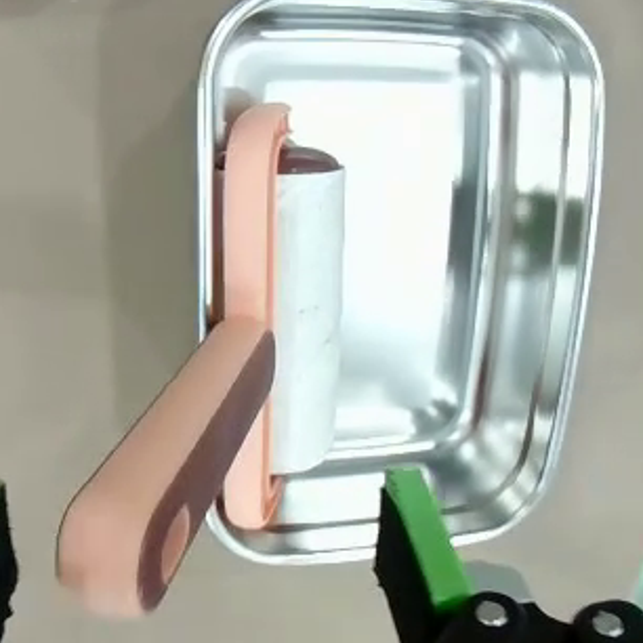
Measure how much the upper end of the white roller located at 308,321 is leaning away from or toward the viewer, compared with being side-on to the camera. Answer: 20 degrees toward.
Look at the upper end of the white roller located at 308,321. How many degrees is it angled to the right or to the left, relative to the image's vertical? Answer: 1 degree right.
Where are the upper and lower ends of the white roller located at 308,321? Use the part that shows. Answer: 309,168 and 304,475
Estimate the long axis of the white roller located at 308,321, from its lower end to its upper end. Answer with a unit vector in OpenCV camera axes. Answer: x=0.02, y=-0.95, z=-0.32
